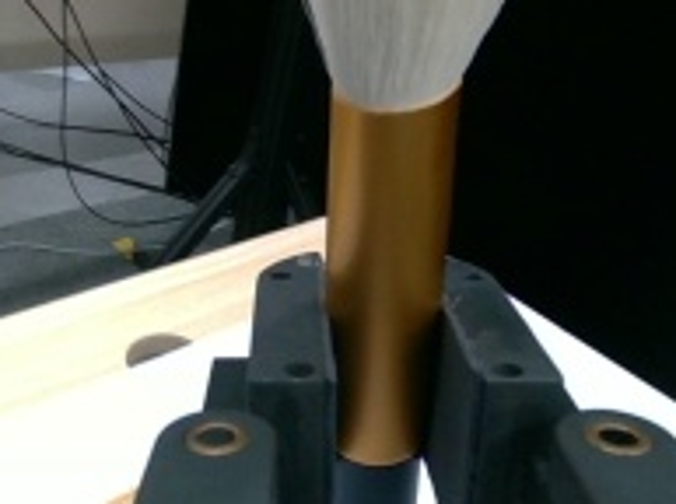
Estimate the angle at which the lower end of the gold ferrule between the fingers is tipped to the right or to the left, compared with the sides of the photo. 3° left
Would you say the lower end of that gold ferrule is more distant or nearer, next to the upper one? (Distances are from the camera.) more distant
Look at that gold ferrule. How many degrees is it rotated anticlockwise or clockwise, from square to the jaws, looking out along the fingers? 1° clockwise
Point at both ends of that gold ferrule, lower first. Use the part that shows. (x=375, y=464) and (x=395, y=89)
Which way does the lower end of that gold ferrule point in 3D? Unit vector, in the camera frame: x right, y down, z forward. (-0.03, 0.95, 0.32)
